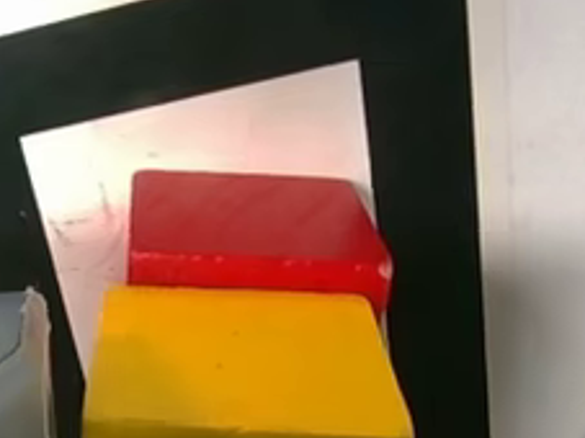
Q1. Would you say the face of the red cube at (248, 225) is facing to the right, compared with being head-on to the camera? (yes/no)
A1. yes

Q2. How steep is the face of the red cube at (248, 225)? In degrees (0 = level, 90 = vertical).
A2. 88°

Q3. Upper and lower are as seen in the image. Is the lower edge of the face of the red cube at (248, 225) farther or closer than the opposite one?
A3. closer

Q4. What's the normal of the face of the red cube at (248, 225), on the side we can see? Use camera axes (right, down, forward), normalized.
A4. x=0.10, y=-0.92, z=-0.38

